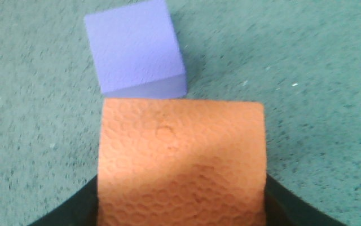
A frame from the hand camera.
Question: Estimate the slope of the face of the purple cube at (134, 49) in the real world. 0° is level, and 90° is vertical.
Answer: 2 deg

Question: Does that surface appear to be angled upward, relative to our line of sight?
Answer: yes

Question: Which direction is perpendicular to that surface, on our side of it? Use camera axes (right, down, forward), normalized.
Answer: [-0.05, -0.21, -0.98]

